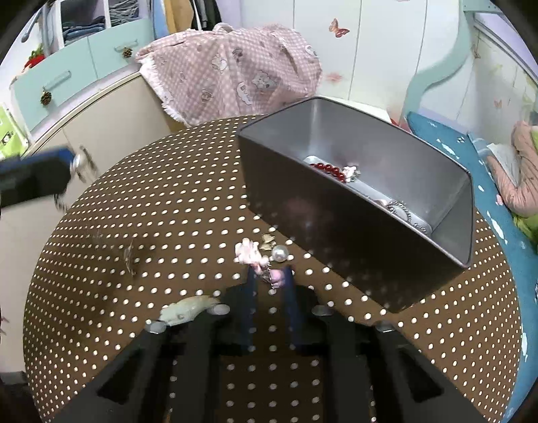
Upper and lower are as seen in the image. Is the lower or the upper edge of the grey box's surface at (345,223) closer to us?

The upper edge

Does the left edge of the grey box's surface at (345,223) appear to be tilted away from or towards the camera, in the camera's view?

Away from the camera

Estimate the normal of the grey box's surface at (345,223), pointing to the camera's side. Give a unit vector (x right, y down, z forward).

(-0.68, 0.57, -0.46)

